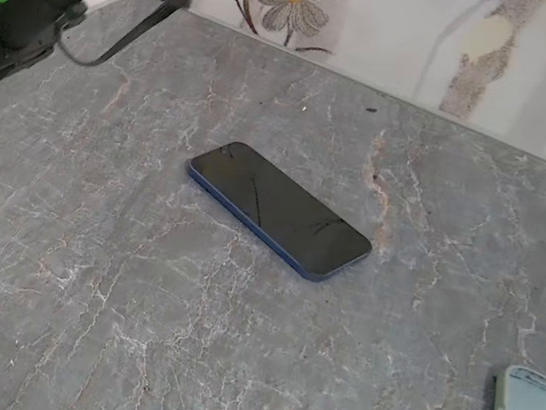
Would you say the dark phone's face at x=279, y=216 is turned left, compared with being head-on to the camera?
no
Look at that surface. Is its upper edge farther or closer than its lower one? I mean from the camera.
farther
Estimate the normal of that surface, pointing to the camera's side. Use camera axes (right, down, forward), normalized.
x=0.32, y=-0.71, z=-0.63
